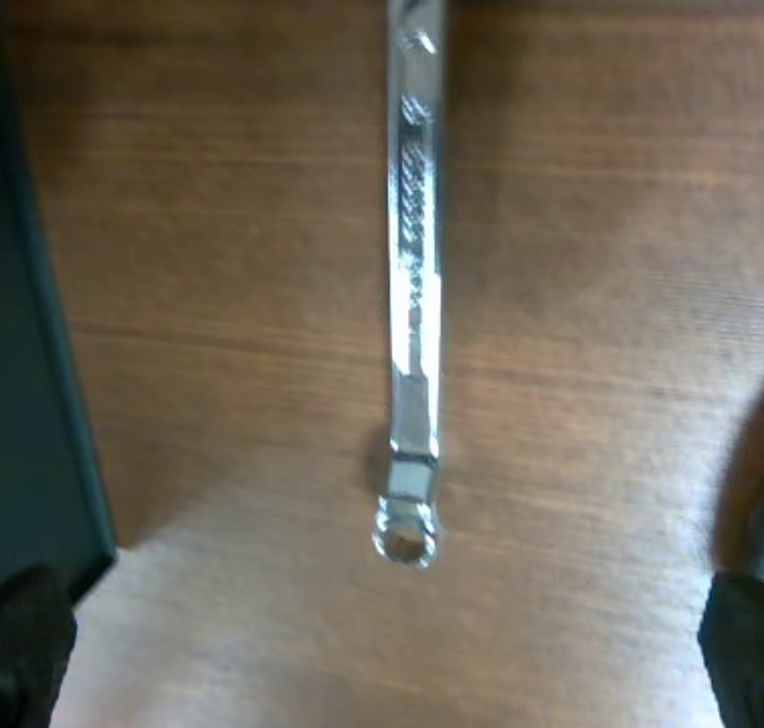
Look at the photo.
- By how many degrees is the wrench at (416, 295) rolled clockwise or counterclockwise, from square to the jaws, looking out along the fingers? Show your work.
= Ends: lower (416, 567); upper (415, 0)
Axis, upper to lower (right, down, forward): [0.02, 0.90, 0.42]
Fingers: [0.01, -0.42, 0.91]
Result: Counterclockwise by 1 degree.
